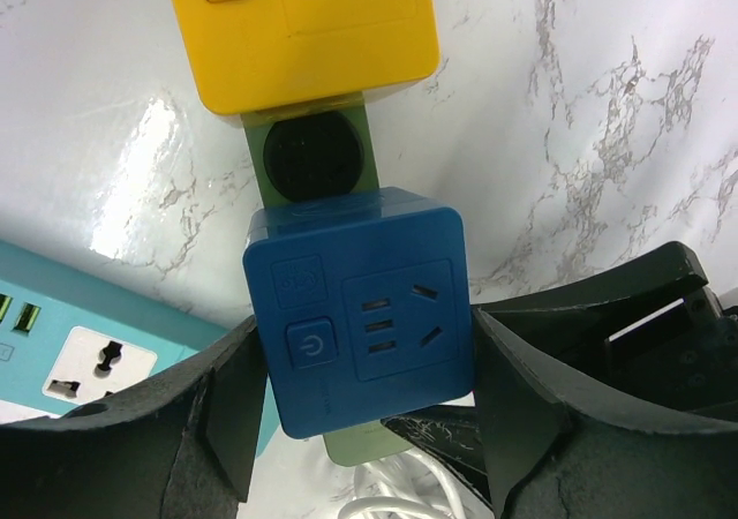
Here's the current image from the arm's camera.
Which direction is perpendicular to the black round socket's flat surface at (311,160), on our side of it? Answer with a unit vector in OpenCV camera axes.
x=0.18, y=0.28, z=-0.94
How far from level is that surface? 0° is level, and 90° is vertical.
6 degrees
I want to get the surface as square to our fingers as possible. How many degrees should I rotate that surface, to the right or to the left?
Turn it 13 degrees to the left
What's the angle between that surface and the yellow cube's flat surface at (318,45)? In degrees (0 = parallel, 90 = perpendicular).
6 degrees
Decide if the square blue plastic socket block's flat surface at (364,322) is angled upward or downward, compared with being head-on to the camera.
Downward
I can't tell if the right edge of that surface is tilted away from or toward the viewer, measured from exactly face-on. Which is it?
Away from the viewer
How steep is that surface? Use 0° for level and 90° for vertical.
5 degrees
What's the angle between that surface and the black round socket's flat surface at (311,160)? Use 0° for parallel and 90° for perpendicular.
1 degree
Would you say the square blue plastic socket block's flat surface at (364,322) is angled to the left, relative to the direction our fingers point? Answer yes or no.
No
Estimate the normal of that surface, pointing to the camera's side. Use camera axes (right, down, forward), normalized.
x=0.19, y=0.26, z=-0.95
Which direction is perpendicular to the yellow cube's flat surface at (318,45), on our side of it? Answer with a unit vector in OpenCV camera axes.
x=0.09, y=0.33, z=-0.94
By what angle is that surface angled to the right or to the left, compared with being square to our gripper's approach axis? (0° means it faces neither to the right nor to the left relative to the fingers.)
7 degrees to the right
